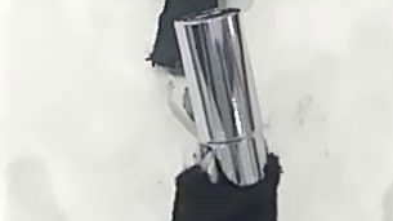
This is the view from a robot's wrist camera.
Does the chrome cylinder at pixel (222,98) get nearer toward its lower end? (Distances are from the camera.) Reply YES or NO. NO
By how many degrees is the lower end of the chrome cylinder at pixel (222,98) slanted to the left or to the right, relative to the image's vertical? 11 deg to the right
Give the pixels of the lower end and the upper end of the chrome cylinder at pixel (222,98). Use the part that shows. (239,186) and (205,12)
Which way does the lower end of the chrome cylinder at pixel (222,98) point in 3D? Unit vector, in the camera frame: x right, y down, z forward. [0.19, 0.97, 0.16]
